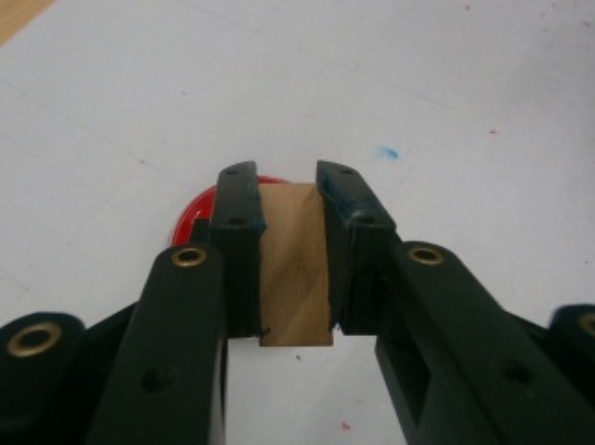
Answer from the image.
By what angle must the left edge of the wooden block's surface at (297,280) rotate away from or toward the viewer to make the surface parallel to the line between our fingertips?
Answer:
Turn it 1 degree toward the viewer
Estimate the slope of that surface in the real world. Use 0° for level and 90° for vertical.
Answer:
7 degrees
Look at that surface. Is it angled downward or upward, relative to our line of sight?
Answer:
Upward
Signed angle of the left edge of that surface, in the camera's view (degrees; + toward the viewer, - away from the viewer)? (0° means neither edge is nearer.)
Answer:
4
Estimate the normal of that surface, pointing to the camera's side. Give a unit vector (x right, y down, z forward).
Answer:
(0.06, -0.33, -0.94)
